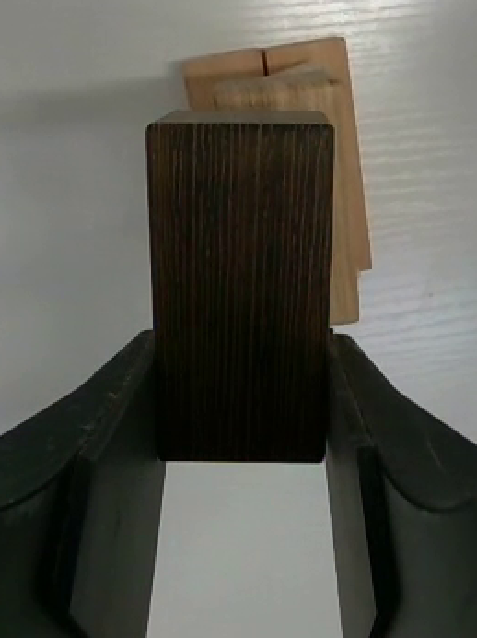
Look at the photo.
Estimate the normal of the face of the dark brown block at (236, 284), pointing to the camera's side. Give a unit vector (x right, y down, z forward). x=-0.05, y=0.39, z=-0.92
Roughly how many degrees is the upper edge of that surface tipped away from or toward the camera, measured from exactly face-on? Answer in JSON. {"direction": "toward", "degrees": 20}
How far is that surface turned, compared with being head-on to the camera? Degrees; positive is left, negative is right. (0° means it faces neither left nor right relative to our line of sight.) 3
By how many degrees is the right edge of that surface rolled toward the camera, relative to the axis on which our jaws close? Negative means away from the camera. 0
